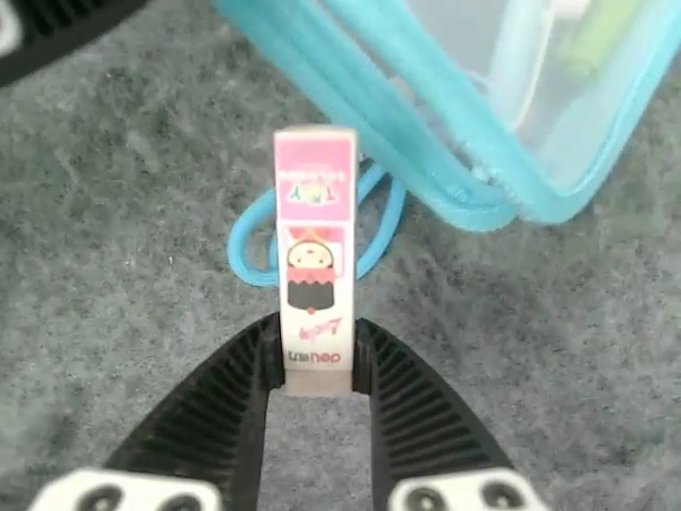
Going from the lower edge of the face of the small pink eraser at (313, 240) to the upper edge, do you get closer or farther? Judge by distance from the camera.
closer
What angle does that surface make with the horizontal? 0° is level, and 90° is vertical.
16°
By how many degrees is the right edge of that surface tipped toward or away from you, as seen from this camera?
toward by 7°
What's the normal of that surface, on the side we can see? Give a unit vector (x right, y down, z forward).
x=-0.07, y=0.38, z=-0.92
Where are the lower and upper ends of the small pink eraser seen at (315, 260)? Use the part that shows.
(319, 395) and (311, 126)
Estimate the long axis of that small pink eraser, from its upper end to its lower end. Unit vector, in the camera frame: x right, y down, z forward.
x=0.01, y=0.93, z=0.38
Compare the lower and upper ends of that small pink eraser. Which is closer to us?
upper
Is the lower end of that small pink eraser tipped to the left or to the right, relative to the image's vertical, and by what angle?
right by 2°
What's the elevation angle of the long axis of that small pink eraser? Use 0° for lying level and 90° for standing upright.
14°
